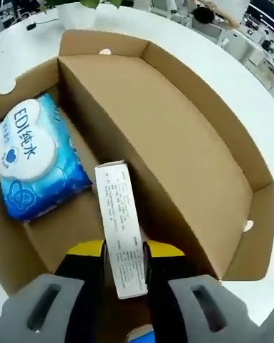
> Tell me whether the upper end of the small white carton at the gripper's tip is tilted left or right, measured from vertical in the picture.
Left.
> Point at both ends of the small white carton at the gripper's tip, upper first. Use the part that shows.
[110, 162] and [134, 297]
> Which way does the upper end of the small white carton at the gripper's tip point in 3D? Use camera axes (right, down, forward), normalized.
(-0.19, -0.95, 0.24)
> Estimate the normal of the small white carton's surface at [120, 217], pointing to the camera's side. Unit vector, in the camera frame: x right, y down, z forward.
(0.08, -0.29, -0.95)
